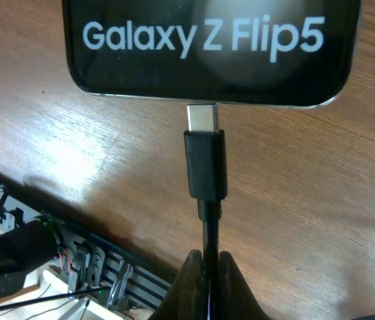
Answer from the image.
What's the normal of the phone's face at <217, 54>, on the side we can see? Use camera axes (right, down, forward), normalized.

(-0.34, 0.25, -0.91)

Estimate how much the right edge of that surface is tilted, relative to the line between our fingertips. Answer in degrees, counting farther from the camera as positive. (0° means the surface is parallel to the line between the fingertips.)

-14

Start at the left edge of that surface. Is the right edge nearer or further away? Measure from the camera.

Nearer.

